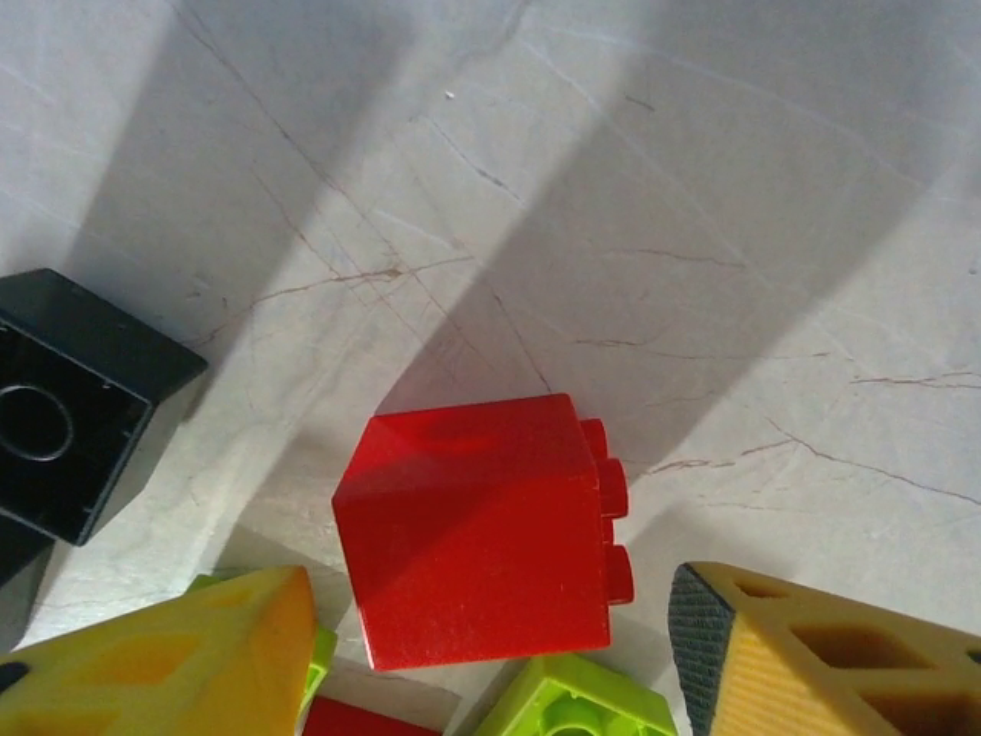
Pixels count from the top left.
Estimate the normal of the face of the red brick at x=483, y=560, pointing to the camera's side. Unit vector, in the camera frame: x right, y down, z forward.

x=-0.01, y=0.28, z=-0.96

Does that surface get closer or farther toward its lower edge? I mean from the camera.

Farther.

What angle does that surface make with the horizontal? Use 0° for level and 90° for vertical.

2 deg.

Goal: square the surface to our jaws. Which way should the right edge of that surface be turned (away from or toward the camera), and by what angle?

Turn it 1 deg away from the camera.

